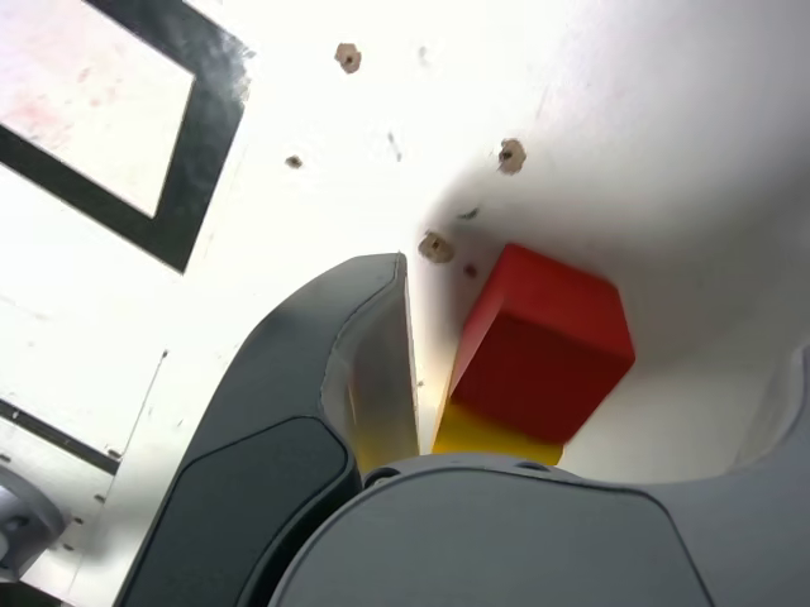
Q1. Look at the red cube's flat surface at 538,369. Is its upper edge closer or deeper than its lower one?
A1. closer

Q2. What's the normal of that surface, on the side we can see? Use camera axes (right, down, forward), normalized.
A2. x=-0.23, y=0.52, z=-0.82

